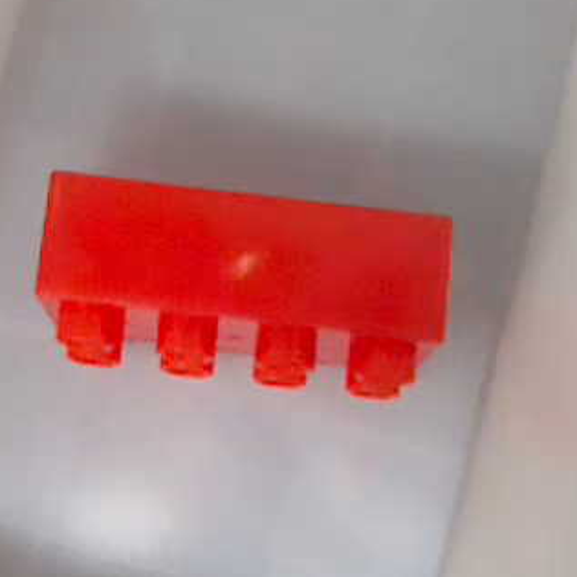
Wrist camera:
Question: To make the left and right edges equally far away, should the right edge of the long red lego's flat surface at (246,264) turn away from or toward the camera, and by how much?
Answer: Turn it toward the camera by 1 deg.

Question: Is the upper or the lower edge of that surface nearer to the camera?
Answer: Lower.

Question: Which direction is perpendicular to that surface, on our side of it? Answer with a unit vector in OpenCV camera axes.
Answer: x=0.04, y=-0.12, z=-0.99

